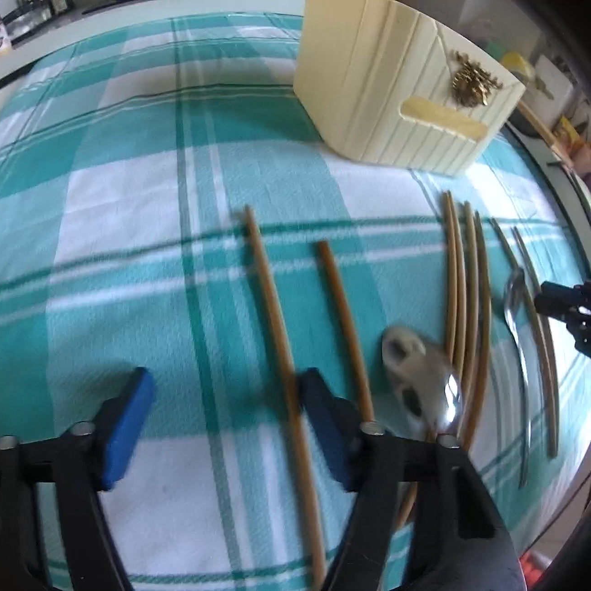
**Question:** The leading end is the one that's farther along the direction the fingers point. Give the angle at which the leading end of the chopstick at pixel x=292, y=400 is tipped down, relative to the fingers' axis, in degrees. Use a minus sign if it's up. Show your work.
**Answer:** Ends: upper x=246, y=205; lower x=319, y=590
Axis, lower to upper (right, down, forward): (-0.25, -0.92, 0.30)
Fingers: (-0.25, -0.25, 0.94)
Result: -55

